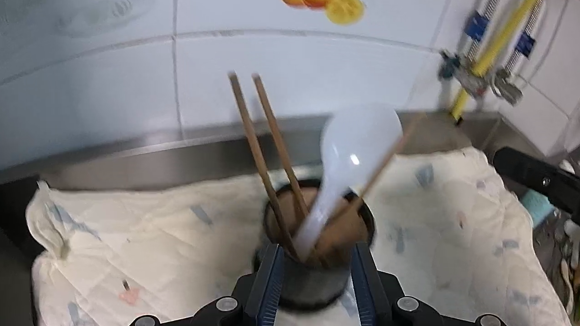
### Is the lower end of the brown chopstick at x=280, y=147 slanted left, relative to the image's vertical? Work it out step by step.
Ends: lower x=307, y=220; upper x=255, y=73
Result: Nope.

